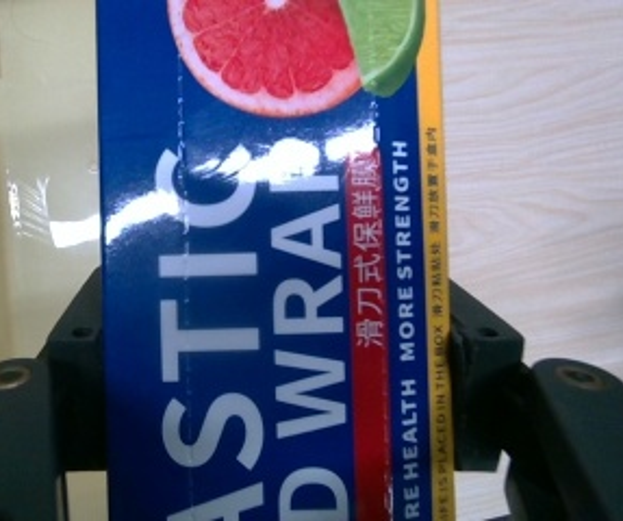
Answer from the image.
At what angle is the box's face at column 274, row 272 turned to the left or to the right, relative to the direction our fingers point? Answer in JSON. {"direction": "right", "degrees": 2}
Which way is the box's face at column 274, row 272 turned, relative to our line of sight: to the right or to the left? right
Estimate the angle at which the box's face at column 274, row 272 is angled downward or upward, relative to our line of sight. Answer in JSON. {"direction": "down", "degrees": 2}
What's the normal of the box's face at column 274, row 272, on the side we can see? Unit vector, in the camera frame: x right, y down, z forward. (0.23, 0.00, -0.97)
